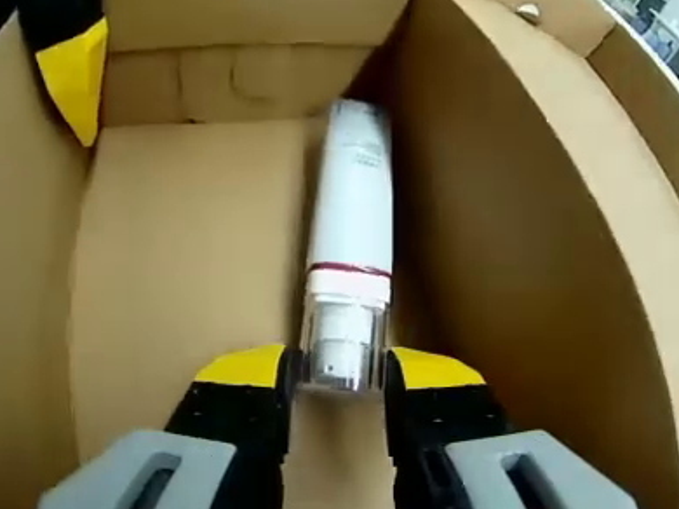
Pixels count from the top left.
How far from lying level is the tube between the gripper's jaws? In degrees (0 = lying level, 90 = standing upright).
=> 4 deg
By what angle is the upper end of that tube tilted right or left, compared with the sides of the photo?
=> 4 deg right
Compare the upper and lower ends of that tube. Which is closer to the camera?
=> lower
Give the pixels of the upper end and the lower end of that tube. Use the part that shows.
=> (359, 100) and (339, 393)
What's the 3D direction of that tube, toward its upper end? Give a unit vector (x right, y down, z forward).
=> x=0.08, y=-0.93, z=0.37
